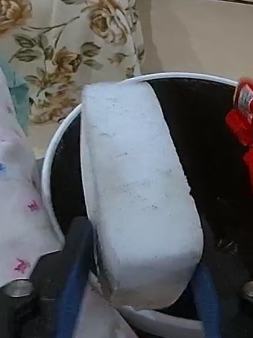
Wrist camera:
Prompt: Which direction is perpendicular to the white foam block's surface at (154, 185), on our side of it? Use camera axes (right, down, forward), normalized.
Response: [0.02, -0.63, -0.78]

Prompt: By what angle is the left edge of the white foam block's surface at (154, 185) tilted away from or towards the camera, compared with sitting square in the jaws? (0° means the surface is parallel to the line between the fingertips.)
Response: 1 degree towards

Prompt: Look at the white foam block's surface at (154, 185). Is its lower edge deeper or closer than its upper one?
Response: closer

